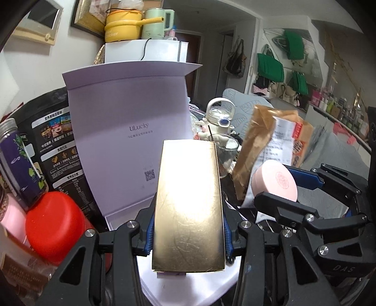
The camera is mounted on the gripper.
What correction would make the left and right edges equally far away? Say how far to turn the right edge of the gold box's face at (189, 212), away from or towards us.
Turn it towards us by 3°
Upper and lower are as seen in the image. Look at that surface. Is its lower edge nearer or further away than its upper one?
Nearer
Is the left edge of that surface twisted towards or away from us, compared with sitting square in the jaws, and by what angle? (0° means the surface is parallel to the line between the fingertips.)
Towards by 2°
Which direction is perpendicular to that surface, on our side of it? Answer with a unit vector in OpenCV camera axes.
[0.05, -0.57, -0.82]
